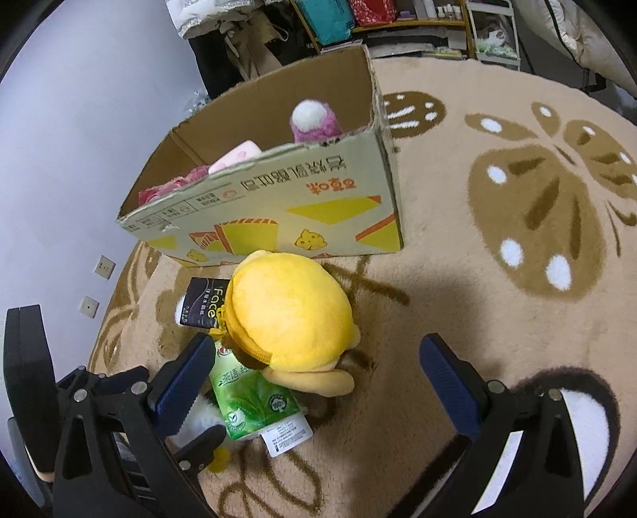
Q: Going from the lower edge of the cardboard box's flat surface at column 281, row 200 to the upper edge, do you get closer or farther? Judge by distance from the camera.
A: Closer
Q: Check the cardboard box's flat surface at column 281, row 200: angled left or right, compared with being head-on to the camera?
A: Left
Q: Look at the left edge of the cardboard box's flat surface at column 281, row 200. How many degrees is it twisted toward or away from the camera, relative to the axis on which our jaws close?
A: Away by 5°
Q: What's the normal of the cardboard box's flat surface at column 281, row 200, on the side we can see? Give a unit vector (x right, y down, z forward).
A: [-0.09, 0.91, -0.41]
